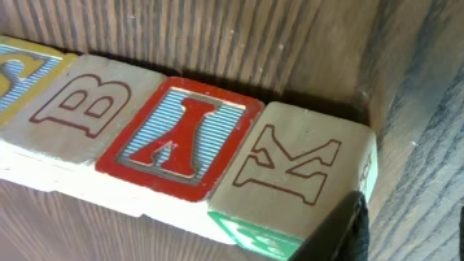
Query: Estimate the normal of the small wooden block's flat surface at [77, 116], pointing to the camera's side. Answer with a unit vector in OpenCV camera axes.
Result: (-0.26, -0.52, -0.82)
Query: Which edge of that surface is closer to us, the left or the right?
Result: the right edge
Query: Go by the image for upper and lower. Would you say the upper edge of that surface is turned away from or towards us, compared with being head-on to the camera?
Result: away
